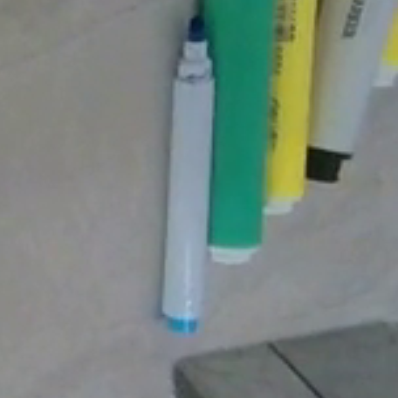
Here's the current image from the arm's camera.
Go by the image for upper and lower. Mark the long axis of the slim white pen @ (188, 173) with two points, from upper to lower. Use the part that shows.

(196, 14) and (181, 333)

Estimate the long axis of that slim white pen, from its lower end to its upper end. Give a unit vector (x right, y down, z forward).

(0.06, -0.92, -0.38)

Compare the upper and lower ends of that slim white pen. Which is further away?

lower

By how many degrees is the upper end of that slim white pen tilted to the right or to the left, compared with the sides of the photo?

3 deg right

